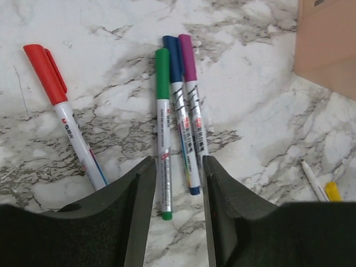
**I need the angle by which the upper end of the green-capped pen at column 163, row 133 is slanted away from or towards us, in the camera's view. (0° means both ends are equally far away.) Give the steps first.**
Ends: upper column 160, row 48; lower column 166, row 220
Axis, lower to upper (right, down, forward): x=-0.04, y=-1.00, z=0.01
Result: Away from us by 1°.

